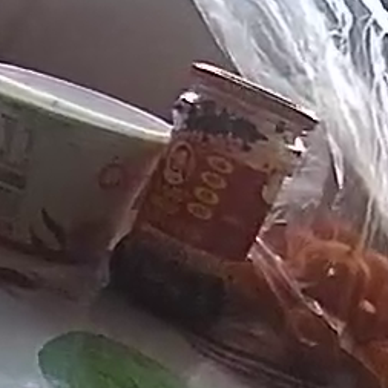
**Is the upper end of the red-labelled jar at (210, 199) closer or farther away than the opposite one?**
Closer

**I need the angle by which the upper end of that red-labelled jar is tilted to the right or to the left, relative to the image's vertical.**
To the right by 27°

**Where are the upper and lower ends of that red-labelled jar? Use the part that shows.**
(268, 89) and (152, 312)

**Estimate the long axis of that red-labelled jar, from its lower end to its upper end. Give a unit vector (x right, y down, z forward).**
(0.44, -0.88, -0.19)

